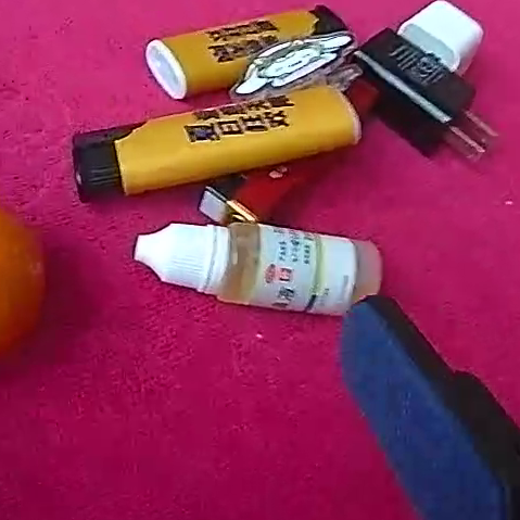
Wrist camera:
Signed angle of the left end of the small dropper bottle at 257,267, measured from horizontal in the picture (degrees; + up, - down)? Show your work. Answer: Ends: left 133,248; right 381,282
Result: 8
